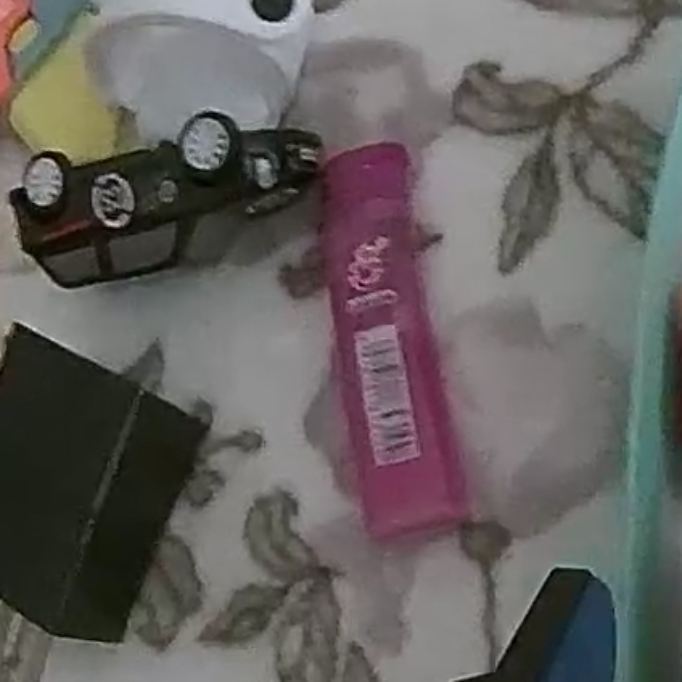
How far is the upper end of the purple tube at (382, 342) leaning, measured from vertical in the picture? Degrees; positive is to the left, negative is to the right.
11
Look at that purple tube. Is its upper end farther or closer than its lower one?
Farther.
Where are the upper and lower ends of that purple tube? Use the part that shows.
(351, 147) and (425, 534)
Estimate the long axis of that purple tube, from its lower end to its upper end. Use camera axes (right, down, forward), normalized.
x=-0.16, y=-0.90, z=0.41
